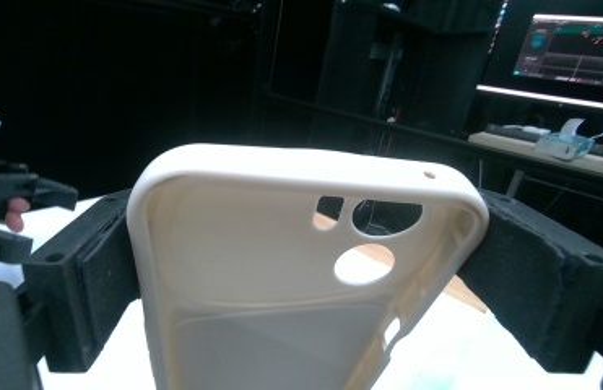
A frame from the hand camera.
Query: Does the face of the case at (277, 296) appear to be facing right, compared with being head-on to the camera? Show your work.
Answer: Normal (right, down, forward): x=0.19, y=0.48, z=-0.86
Result: Yes
